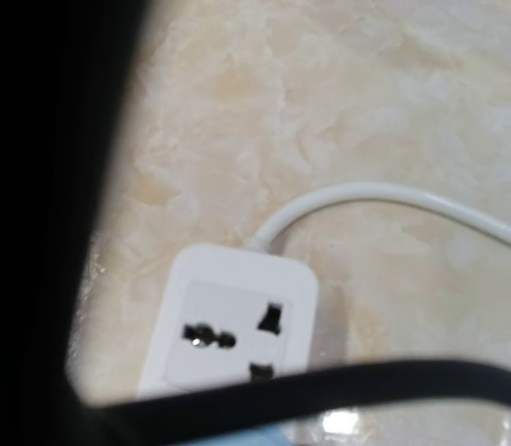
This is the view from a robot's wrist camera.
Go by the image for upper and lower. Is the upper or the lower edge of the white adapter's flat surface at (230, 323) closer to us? the lower edge
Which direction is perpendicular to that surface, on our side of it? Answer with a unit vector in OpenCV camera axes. [0.03, -0.46, -0.89]
